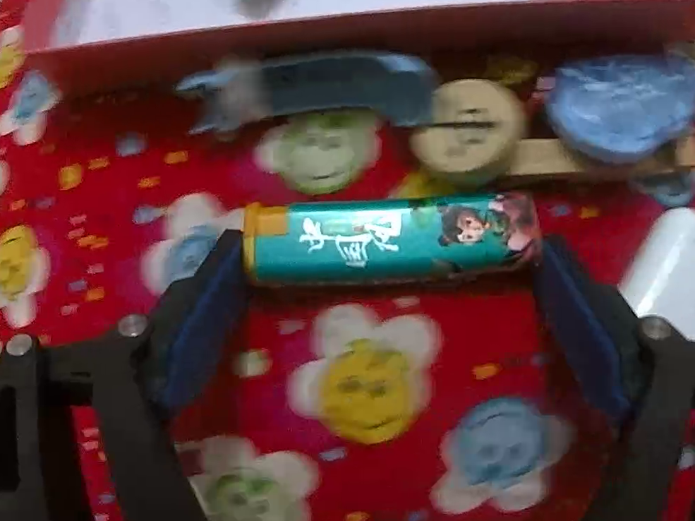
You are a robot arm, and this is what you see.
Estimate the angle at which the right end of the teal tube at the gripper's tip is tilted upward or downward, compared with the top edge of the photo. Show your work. Ends: right (x=538, y=226); left (x=241, y=251)
Result: up by 5°
